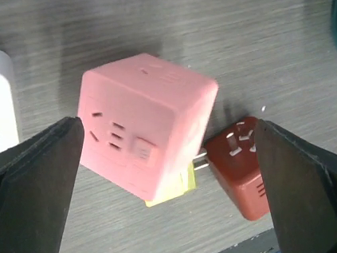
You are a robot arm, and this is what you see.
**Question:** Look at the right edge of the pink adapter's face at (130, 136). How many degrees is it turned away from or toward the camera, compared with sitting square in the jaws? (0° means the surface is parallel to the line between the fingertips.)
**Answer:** 22° toward the camera

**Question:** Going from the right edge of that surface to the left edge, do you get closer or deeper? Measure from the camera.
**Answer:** deeper

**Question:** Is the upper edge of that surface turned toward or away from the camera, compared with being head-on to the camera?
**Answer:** toward the camera

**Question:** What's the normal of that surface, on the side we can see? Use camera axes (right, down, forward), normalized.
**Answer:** x=-0.39, y=0.35, z=-0.85

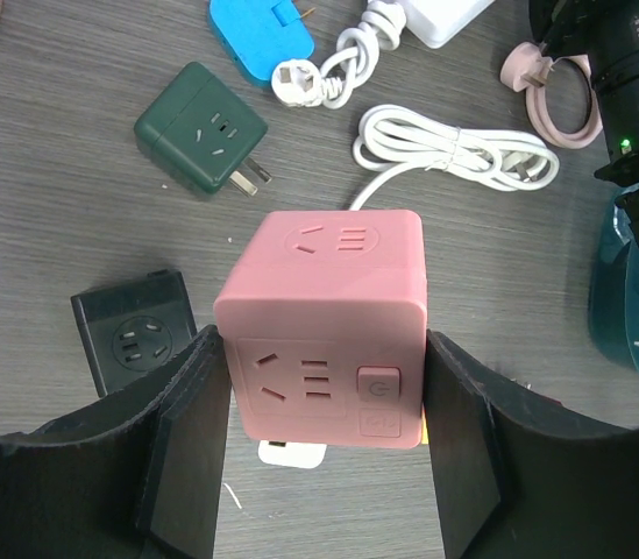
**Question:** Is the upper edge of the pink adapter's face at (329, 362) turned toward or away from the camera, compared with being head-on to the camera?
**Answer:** toward the camera

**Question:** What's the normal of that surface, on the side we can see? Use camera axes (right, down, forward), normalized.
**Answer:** x=-0.17, y=0.46, z=-0.87

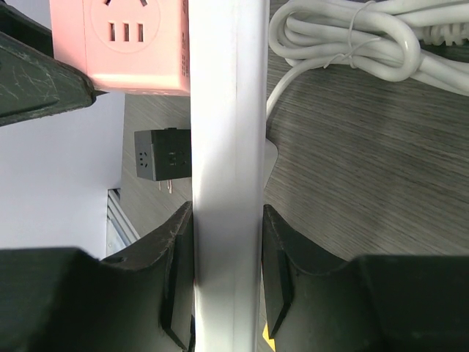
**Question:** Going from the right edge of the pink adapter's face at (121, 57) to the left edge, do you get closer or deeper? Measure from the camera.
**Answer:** deeper

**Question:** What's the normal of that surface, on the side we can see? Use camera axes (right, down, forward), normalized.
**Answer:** x=-0.08, y=0.23, z=-0.97

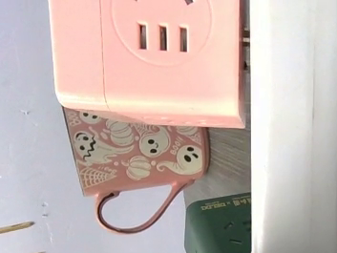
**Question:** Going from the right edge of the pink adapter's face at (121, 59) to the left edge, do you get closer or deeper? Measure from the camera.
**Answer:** deeper

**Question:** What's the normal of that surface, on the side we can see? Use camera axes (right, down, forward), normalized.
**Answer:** x=-0.16, y=0.01, z=-0.99

